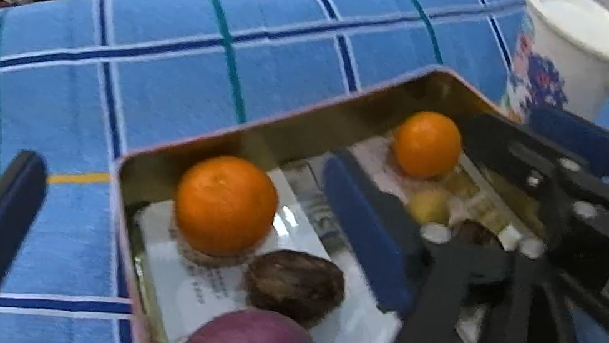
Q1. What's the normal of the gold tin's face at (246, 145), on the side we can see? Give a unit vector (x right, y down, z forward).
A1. (0.48, 0.73, -0.49)

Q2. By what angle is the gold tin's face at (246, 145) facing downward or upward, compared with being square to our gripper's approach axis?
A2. 17 degrees down

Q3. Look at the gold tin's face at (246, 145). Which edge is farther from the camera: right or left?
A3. right

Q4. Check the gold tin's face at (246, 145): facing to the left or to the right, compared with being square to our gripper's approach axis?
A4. right

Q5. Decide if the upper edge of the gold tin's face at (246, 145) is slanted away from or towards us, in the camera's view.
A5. towards

